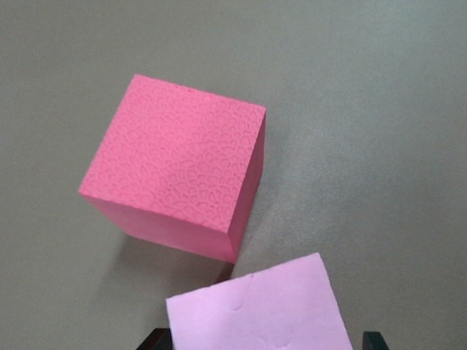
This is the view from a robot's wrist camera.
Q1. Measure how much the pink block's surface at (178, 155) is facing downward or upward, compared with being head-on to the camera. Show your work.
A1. Normal (right, down, forward): [-0.08, -0.43, -0.90]
Result: 29 degrees upward

